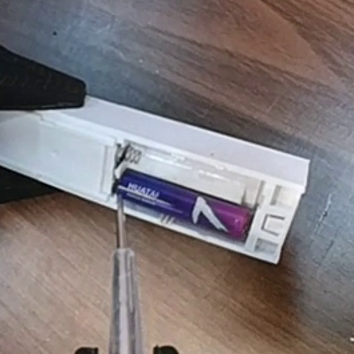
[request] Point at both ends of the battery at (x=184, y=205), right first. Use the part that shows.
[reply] (x=250, y=227) and (x=118, y=181)
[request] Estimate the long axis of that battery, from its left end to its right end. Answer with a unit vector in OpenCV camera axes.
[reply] (0.93, 0.32, -0.19)
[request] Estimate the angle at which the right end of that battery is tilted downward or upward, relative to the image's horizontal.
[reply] downward by 19°
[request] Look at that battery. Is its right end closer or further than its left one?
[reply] closer
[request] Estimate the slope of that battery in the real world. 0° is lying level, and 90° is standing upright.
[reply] 4°
